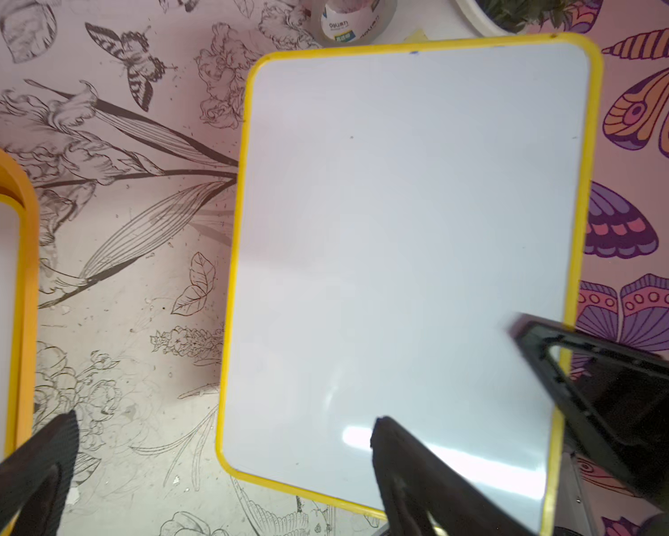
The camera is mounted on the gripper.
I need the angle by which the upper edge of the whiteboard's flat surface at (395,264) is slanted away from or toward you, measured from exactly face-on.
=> 1° toward
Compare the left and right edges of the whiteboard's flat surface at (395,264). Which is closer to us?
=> left
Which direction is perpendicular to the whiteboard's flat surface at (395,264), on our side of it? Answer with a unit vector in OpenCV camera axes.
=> x=0.08, y=0.03, z=-1.00
